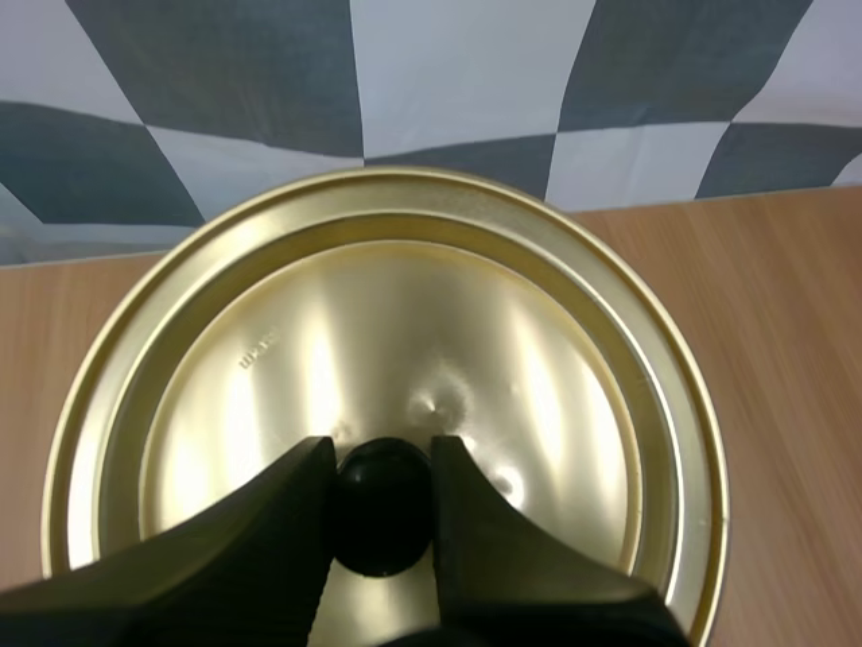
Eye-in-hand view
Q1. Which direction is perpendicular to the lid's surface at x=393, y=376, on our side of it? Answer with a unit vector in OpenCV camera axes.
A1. x=0.01, y=-0.17, z=-0.98

